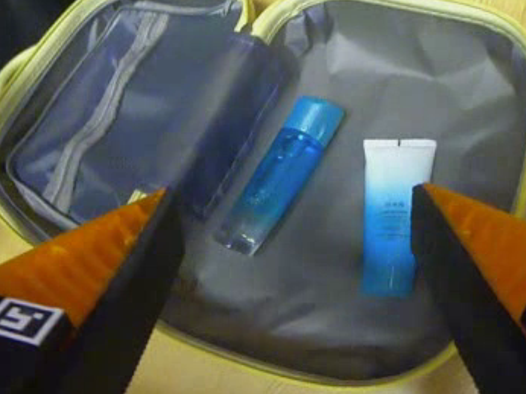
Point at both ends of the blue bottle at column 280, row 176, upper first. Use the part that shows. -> column 325, row 100 and column 233, row 251
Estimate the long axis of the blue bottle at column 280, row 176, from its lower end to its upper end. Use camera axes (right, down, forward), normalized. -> x=0.47, y=-0.88, z=0.08
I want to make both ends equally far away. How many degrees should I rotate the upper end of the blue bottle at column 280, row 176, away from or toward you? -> Turn it 8 degrees toward me
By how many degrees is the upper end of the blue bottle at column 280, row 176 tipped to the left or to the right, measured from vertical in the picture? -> 31 degrees right
